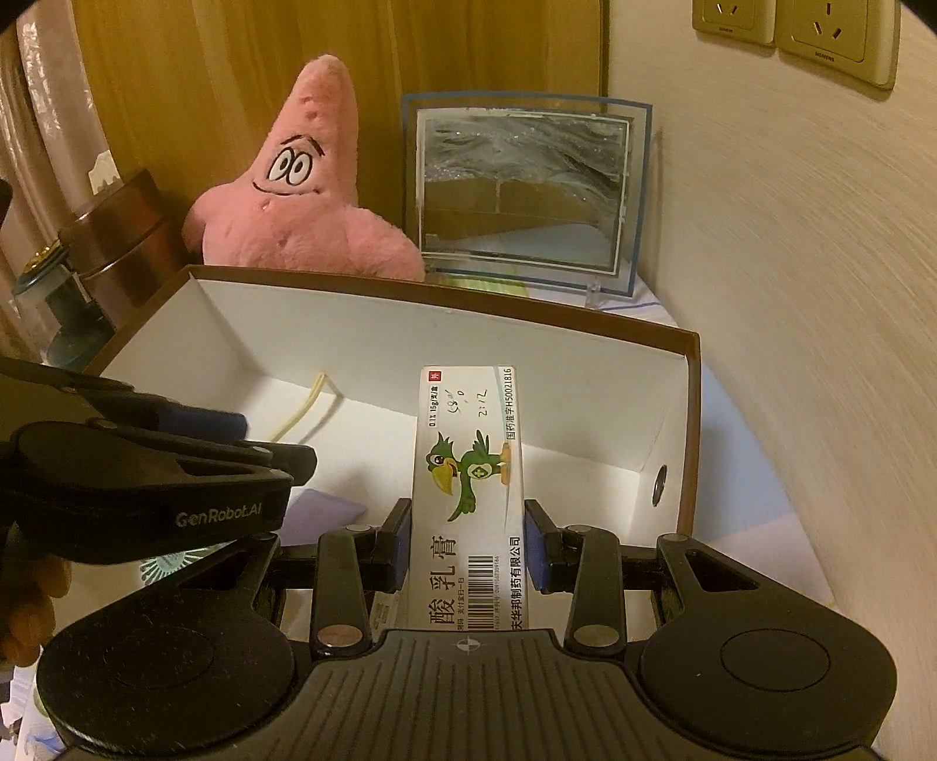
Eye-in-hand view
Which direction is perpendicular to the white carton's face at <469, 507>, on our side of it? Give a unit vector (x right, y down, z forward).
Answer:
(-0.02, -0.56, -0.83)
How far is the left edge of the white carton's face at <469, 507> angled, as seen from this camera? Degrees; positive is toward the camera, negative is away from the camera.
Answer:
-1
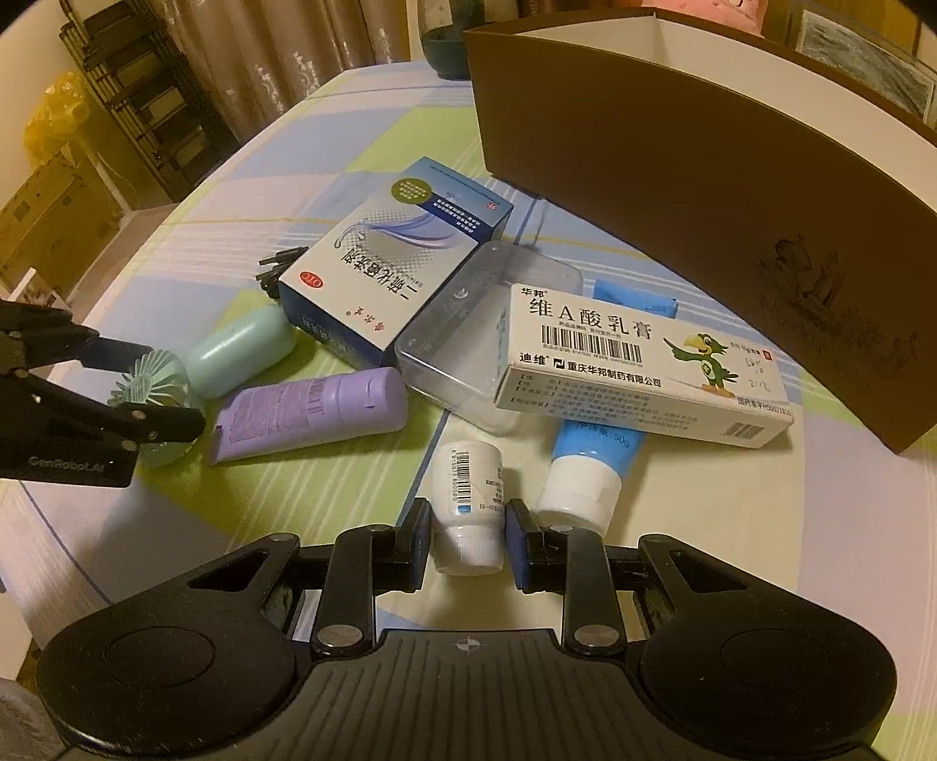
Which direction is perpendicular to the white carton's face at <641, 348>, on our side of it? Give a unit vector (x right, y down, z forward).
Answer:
(0.14, -0.51, -0.85)
